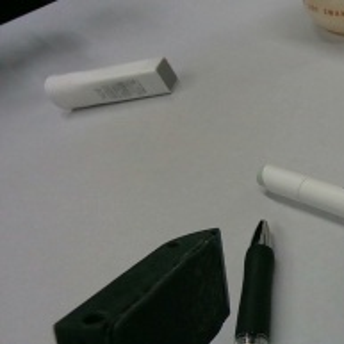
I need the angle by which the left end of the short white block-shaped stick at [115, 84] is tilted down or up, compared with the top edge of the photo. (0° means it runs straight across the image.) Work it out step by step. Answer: Ends: left [47, 95]; right [175, 73]
Result: down by 9 degrees
